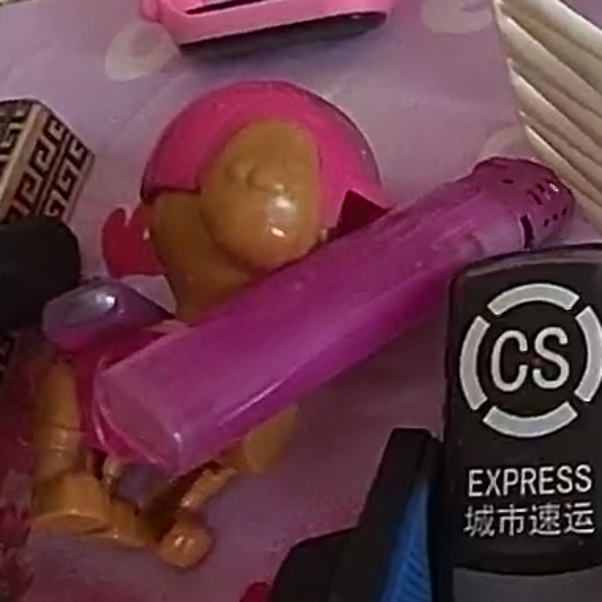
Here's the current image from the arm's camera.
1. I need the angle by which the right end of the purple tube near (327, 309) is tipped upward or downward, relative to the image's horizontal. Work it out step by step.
Ends: right (554, 166); left (103, 453)
Result: 32° up
